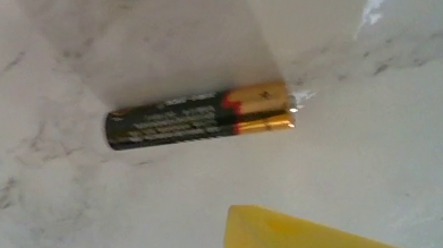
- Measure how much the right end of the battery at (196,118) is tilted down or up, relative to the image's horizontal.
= 8° up
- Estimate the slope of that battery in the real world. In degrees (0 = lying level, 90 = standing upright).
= 3°
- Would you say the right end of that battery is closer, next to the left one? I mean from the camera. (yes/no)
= yes
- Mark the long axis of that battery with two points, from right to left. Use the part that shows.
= (294,104) and (105,131)
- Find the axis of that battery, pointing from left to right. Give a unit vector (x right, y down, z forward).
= [0.97, -0.15, -0.17]
